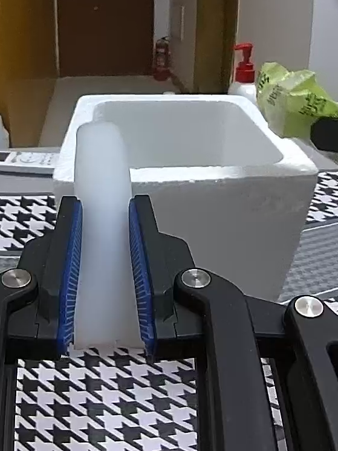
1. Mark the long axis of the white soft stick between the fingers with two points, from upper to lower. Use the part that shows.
(100, 121) and (111, 348)
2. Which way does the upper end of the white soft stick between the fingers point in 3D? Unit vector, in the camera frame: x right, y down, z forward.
(-0.15, -0.84, 0.52)
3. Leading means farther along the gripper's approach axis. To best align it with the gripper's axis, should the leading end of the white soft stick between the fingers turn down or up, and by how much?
turn it 25° down
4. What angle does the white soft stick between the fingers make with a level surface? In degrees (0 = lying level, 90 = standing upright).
21°
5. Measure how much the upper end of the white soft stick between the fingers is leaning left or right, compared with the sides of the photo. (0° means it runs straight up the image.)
3° left
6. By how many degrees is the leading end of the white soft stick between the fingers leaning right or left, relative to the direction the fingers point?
2° left
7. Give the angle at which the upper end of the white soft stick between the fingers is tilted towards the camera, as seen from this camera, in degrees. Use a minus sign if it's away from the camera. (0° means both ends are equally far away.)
-34
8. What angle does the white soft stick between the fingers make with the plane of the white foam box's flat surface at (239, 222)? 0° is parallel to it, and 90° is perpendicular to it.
68°
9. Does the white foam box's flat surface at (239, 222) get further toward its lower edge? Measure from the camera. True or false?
true
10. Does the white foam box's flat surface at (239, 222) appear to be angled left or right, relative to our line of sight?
right
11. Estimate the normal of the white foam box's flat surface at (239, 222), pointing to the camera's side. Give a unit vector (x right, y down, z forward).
(0.12, 0.59, -0.80)
